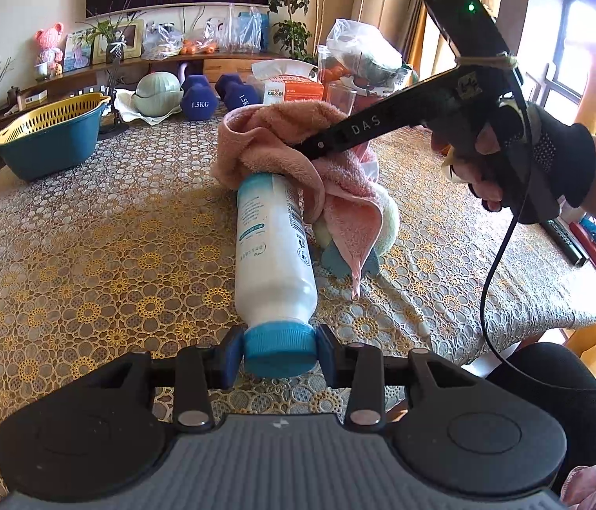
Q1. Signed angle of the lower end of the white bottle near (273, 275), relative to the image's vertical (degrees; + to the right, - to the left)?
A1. 5

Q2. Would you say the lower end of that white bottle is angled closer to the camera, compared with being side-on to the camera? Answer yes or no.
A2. Yes

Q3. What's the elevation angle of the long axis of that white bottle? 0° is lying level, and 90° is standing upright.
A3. 0 degrees

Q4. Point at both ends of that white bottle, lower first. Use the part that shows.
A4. (283, 377) and (264, 173)

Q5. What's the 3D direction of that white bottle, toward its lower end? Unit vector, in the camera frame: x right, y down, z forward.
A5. x=0.13, y=0.70, z=-0.70

